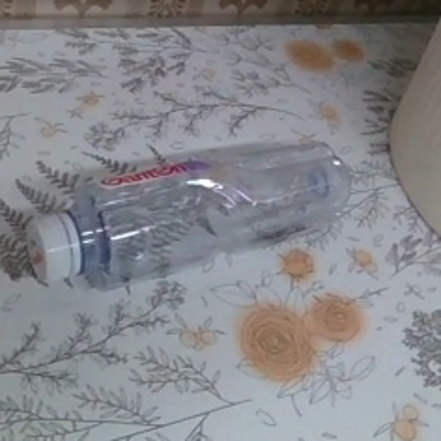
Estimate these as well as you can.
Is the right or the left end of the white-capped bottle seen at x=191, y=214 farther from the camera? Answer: the right end
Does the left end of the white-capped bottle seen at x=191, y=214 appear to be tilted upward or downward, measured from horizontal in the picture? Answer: downward
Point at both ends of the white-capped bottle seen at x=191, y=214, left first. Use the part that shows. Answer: x=32, y=260 and x=347, y=169
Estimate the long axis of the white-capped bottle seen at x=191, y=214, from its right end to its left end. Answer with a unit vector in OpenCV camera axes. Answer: [-0.86, 0.26, -0.44]
